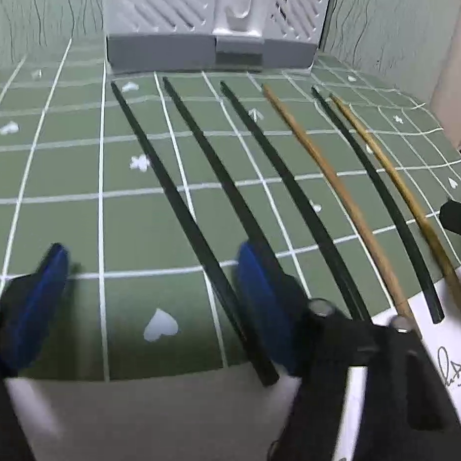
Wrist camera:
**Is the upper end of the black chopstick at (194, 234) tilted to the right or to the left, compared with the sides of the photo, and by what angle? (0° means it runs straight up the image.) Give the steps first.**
Ends: upper (111, 82); lower (273, 384)
Result: 28° to the left.

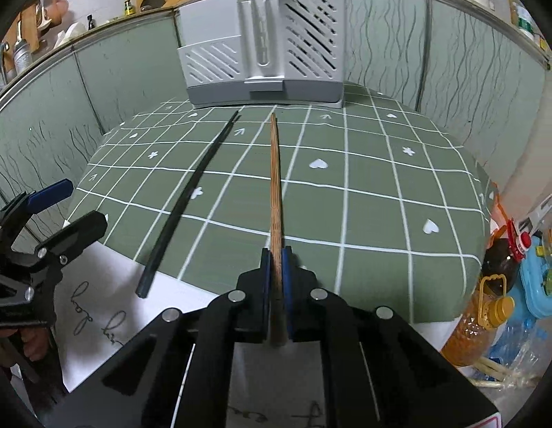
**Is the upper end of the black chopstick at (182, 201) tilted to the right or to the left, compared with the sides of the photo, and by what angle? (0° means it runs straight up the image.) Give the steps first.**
Ends: upper (238, 111); lower (140, 297)
Result: 28° to the right.

